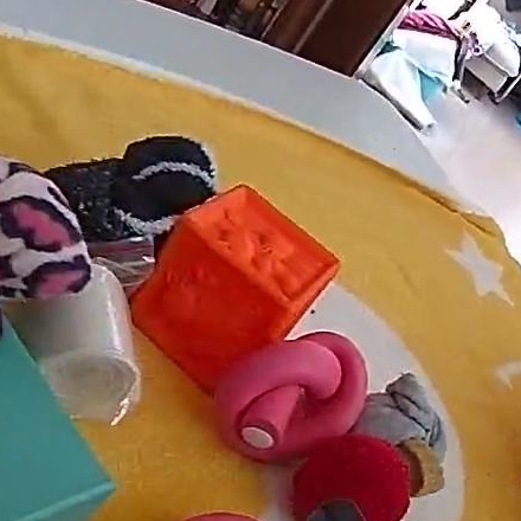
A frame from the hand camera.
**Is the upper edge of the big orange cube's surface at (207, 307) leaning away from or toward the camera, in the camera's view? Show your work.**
Normal (right, down, forward): [-0.39, 0.28, -0.87]
Result: Toward

